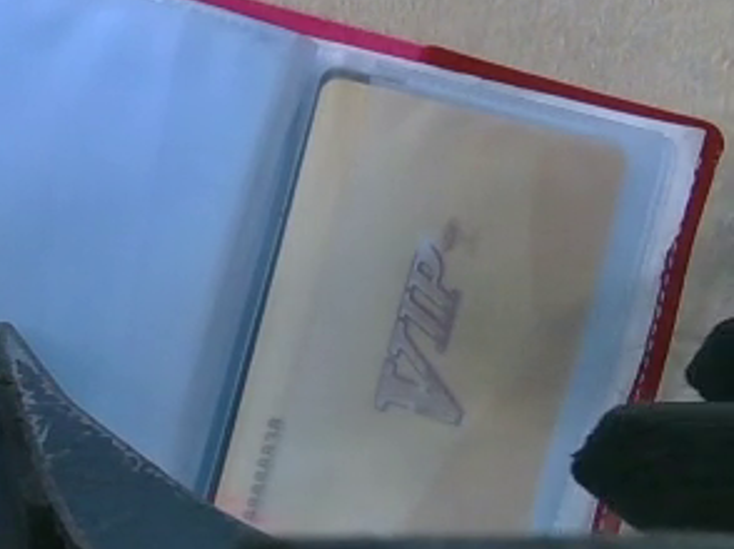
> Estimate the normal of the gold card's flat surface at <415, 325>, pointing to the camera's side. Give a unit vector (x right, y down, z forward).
x=0.47, y=0.18, z=-0.87
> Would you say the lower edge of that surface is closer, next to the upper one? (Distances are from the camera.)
nope
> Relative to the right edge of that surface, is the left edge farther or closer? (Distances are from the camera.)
closer
